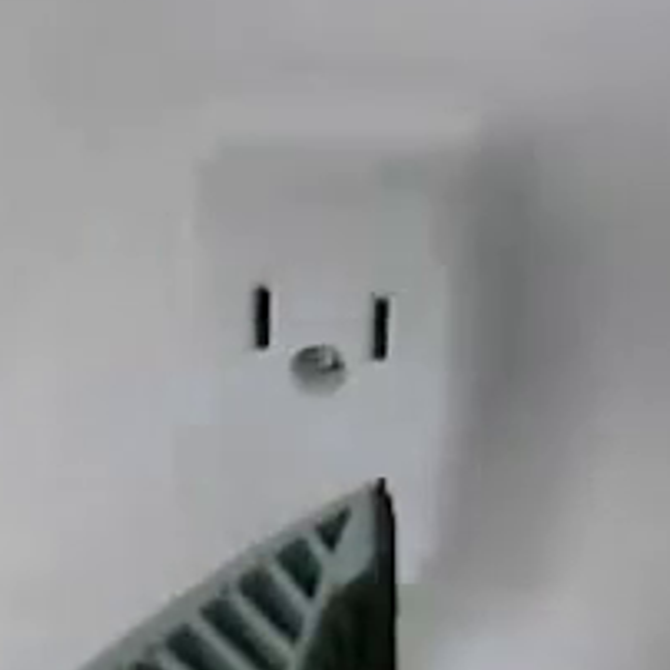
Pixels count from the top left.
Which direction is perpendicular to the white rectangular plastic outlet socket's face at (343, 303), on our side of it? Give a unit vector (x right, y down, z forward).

x=-0.18, y=0.36, z=-0.92

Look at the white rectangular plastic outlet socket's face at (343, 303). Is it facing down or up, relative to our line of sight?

down

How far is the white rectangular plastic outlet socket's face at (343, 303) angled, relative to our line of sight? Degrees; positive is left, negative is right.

11

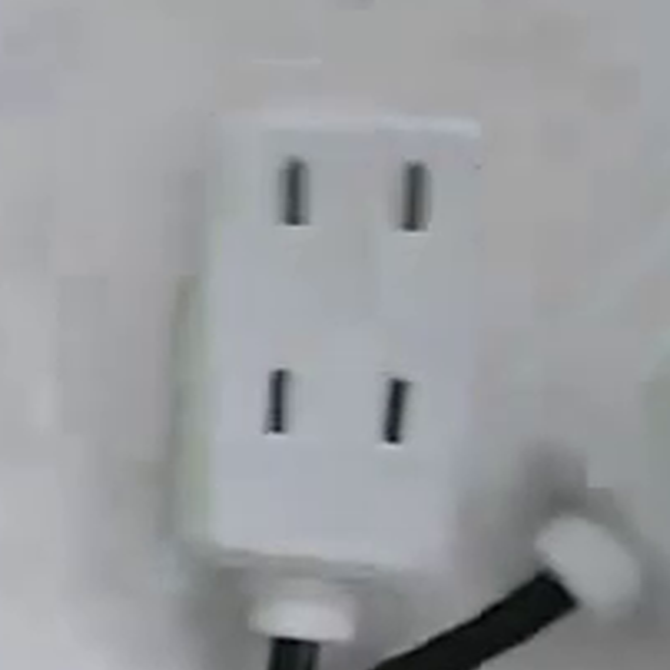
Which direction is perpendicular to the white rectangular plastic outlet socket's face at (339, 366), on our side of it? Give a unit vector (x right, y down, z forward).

x=0.17, y=-0.10, z=-0.98

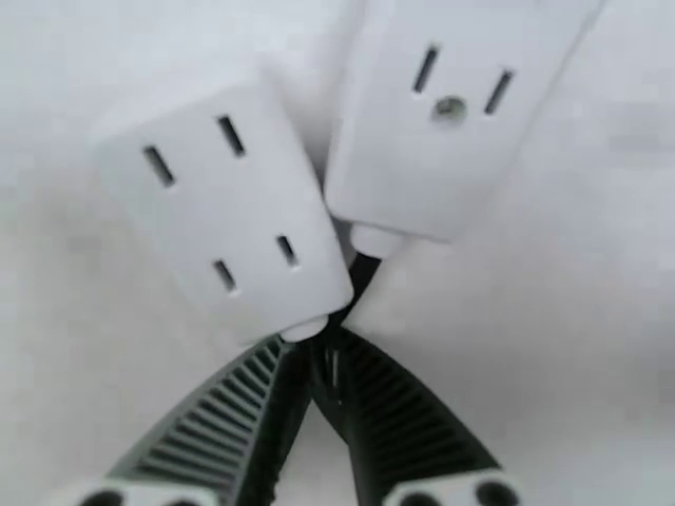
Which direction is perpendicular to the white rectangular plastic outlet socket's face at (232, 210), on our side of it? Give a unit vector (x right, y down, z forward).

x=0.19, y=0.57, z=-0.80

